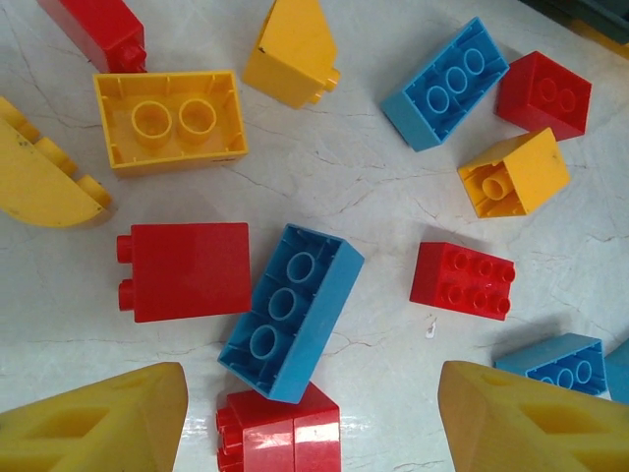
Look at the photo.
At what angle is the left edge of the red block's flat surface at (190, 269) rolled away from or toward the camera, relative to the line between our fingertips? Toward by 21 deg.
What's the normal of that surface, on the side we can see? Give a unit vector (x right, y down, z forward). (0.37, -0.01, -0.93)
